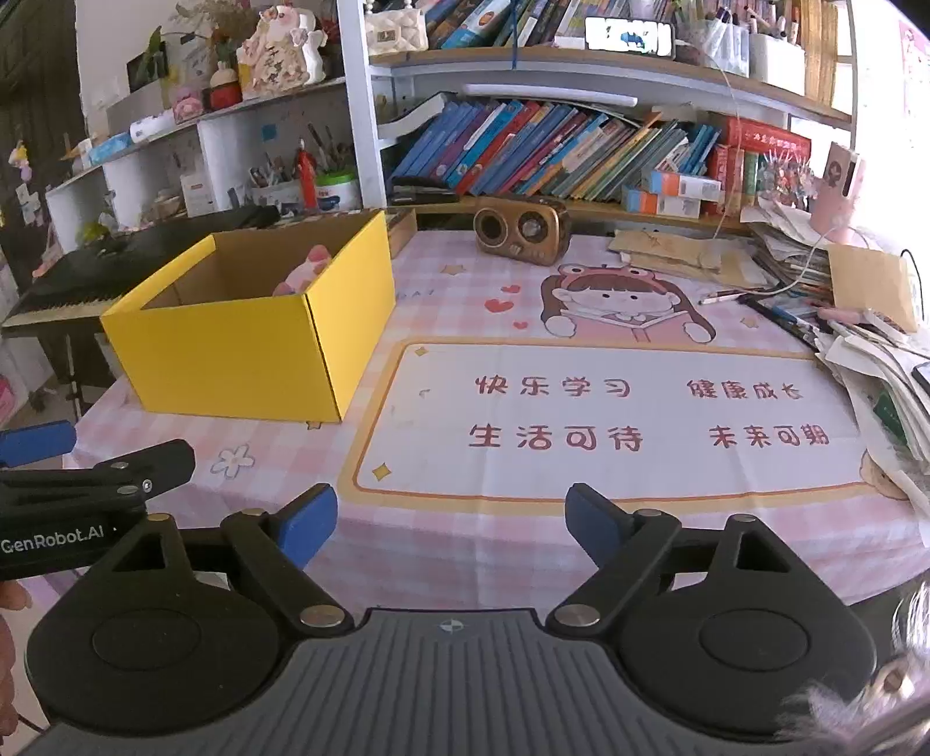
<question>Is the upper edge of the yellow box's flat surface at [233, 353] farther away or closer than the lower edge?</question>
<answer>closer</answer>
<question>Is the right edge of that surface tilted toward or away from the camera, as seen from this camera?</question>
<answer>toward</answer>
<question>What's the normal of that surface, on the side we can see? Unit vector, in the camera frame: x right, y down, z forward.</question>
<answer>[-0.08, 0.61, -0.79]</answer>
